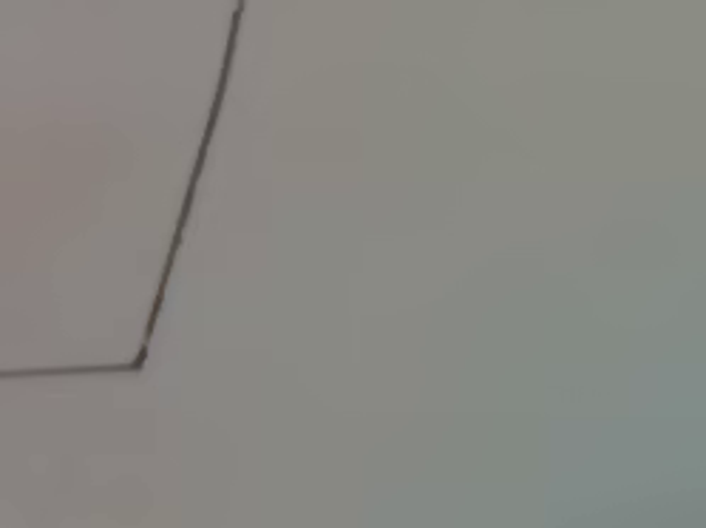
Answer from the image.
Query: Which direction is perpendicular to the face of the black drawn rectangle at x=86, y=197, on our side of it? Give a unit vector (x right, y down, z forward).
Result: [-0.16, -0.78, -0.60]
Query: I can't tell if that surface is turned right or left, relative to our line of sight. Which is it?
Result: Left.
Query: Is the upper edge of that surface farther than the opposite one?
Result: Yes.
